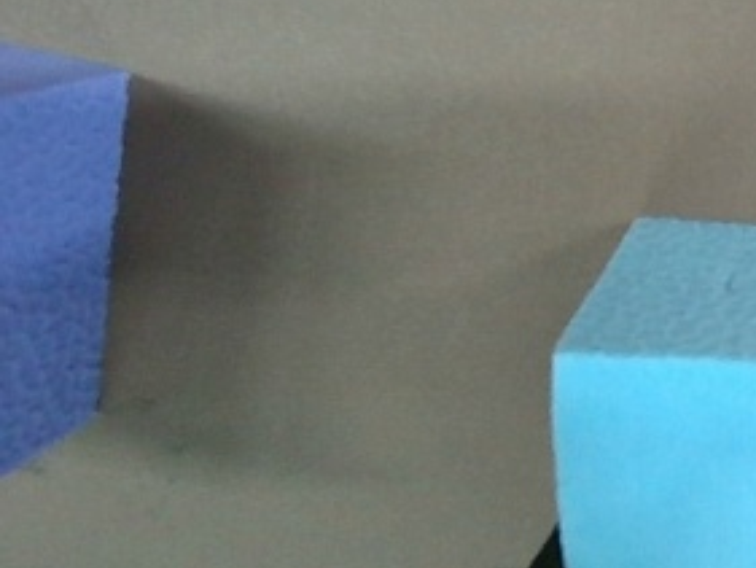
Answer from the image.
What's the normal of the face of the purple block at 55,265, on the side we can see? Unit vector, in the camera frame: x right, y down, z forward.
[0.92, 0.22, -0.32]

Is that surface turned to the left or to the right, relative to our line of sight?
Right.

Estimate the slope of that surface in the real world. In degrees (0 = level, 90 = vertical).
89°.

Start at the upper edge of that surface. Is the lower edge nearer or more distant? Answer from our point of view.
More distant.

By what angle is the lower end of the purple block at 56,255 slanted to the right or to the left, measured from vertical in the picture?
Left by 3°.

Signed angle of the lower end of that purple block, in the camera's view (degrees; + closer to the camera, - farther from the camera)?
-23

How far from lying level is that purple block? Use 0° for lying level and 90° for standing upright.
2°.

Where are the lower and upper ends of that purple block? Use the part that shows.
46,467 and 65,49

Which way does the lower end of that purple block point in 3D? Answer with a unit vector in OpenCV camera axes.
[-0.08, 0.91, 0.40]

